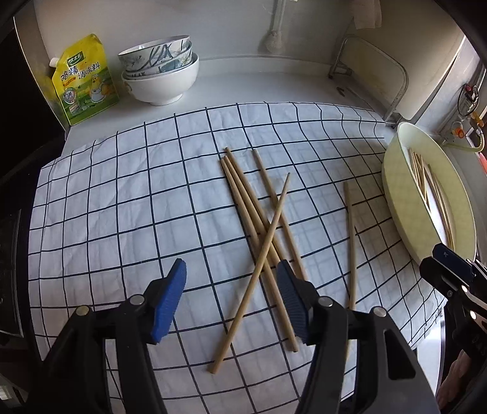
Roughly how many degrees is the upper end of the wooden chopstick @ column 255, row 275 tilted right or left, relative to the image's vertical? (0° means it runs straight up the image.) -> 21° right
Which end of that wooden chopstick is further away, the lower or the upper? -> upper
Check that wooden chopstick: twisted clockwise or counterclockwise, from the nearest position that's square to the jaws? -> clockwise
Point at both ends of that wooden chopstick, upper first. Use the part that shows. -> column 289, row 173 and column 212, row 373
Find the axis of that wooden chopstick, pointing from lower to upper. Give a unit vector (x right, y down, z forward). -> (0.35, -0.84, 0.40)
